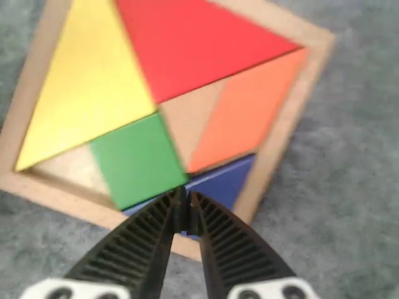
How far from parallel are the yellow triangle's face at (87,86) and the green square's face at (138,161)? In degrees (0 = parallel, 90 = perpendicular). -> 2 degrees
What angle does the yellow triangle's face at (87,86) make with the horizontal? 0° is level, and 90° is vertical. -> 2 degrees
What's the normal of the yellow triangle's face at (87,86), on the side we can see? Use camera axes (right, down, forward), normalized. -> (0.02, 0.17, -0.98)
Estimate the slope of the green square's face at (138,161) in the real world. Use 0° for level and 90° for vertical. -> 1 degree
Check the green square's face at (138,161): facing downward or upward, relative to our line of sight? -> Down
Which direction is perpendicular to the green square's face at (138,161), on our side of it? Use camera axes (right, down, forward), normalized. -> (0.01, 0.15, -0.99)
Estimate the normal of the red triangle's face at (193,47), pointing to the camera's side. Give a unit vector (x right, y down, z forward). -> (0.04, 0.17, -0.98)
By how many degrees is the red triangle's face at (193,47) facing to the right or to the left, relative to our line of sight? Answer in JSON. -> {"direction": "right", "degrees": 1}
